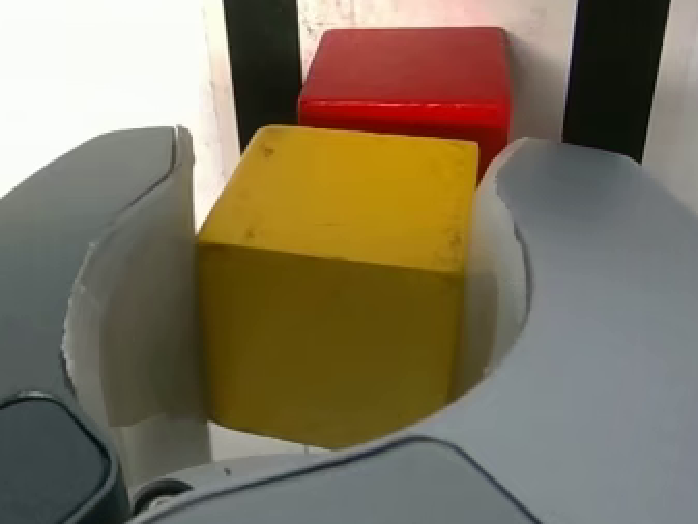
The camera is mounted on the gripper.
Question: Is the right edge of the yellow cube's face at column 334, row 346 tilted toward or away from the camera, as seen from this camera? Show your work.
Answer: Normal (right, down, forward): [-0.16, 0.47, -0.87]
Result: toward

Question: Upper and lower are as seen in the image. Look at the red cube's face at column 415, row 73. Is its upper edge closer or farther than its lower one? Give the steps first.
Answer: Normal (right, down, forward): [-0.01, -0.80, -0.60]
Result: farther

